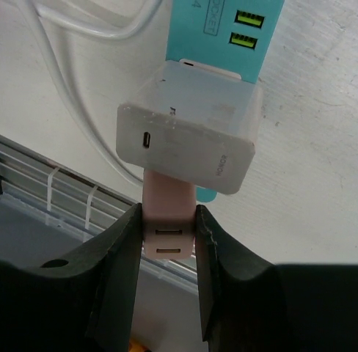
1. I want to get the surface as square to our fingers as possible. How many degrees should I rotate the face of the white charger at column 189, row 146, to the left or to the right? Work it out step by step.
Normal (right, down, forward): x=-0.28, y=0.58, z=-0.76
Fingers: x=0.01, y=-0.77, z=0.64
Result: Turn it right by 16 degrees.
